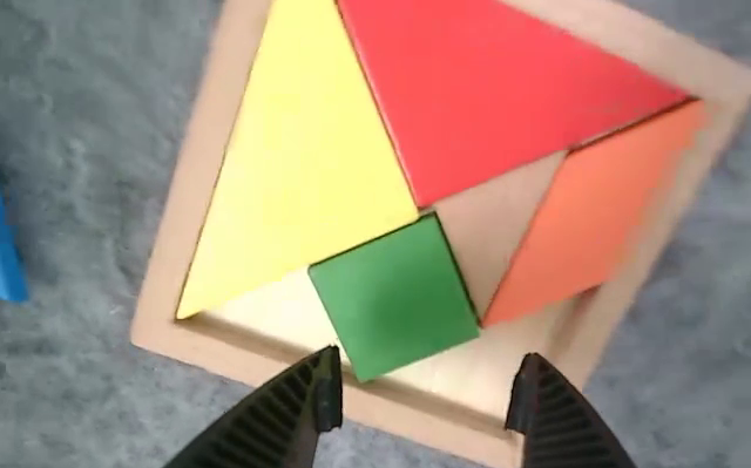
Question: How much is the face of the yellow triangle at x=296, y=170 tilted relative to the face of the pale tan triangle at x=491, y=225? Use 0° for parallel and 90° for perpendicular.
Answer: 1 degree

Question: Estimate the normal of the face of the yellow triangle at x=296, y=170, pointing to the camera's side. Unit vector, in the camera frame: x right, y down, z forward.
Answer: x=-0.01, y=0.19, z=-0.98

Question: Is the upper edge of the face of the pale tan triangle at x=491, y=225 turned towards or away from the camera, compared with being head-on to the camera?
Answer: towards the camera

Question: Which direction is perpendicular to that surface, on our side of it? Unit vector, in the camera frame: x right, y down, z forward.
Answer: x=-0.02, y=0.20, z=-0.98

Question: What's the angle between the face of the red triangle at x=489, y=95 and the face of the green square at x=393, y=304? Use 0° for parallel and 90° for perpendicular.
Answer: 3 degrees

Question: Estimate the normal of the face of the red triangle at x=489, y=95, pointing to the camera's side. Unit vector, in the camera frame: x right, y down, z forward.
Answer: x=0.03, y=0.17, z=-0.98

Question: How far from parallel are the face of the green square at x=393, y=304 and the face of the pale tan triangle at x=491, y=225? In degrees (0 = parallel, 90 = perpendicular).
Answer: 1 degree

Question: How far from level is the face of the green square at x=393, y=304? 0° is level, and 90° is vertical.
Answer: 1 degree

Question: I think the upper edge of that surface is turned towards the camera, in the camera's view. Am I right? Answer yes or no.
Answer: yes

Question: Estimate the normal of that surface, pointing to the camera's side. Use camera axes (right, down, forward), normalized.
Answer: x=-0.01, y=0.21, z=-0.98

